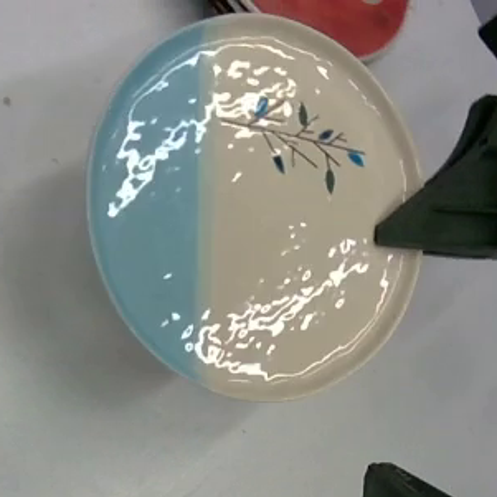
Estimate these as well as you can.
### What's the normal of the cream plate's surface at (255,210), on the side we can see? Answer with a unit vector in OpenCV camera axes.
[0.45, -0.16, -0.88]

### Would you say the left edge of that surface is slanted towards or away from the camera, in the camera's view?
Towards

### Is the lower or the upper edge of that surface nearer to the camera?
Lower

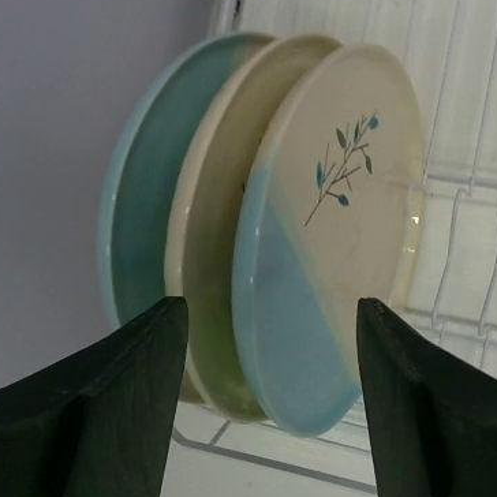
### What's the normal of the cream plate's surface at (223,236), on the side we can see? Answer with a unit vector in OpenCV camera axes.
[0.65, 0.14, -0.75]

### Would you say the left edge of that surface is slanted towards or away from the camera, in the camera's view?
Towards

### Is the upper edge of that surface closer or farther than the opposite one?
Closer

